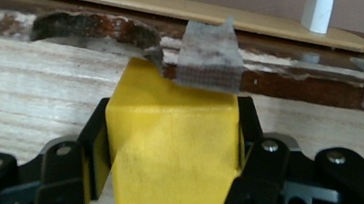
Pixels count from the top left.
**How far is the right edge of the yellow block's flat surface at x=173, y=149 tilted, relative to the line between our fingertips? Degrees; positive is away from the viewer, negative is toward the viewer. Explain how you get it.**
Normal (right, down, forward): x=-0.03, y=0.44, z=-0.90
Line between the fingertips: x=1.00, y=-0.01, z=-0.04
Result: 0

